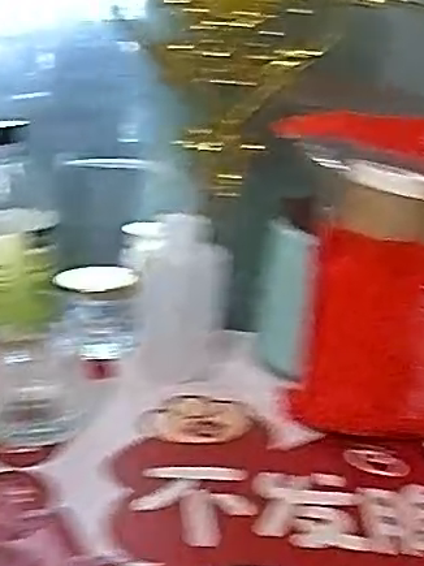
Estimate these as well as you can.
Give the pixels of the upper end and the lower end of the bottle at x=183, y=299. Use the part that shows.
x=193, y=214 and x=173, y=384
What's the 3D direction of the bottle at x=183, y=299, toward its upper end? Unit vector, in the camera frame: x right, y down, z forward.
(0.14, -0.96, -0.25)
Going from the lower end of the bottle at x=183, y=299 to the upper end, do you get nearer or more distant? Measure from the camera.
nearer
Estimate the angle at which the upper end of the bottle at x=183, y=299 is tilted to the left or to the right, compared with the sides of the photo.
7° to the right
